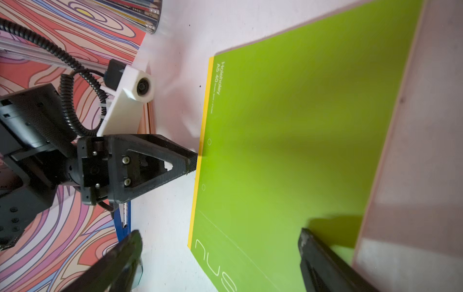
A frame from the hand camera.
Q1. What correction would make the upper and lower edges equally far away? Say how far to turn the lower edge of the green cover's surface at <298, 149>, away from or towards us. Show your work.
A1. Normal (right, down, forward): [-0.74, -0.01, -0.67]
Result: 0°.

